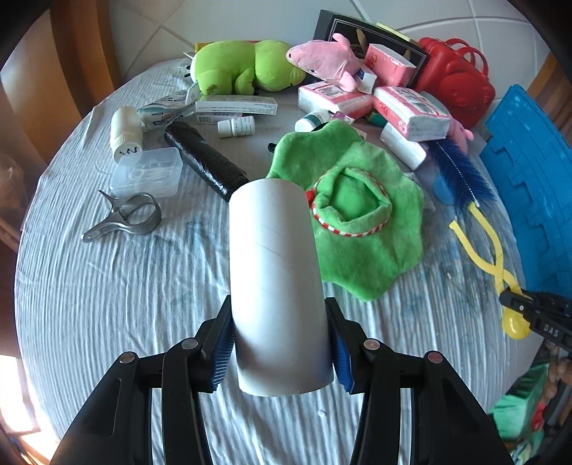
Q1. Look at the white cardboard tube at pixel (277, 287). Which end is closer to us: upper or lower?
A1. lower

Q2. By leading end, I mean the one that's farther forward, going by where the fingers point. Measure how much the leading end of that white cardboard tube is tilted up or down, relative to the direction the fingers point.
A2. up by 53 deg

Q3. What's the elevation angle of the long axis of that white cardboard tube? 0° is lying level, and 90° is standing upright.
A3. 0 deg

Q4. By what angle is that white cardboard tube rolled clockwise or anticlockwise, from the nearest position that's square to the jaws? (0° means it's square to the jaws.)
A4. anticlockwise by 7 deg

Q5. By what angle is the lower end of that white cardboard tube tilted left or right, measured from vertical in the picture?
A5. right by 6 deg

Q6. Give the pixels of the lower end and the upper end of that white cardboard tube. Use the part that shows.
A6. (288, 394) and (267, 178)

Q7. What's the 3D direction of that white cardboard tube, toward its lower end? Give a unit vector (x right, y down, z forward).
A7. (0.11, 0.90, -0.42)

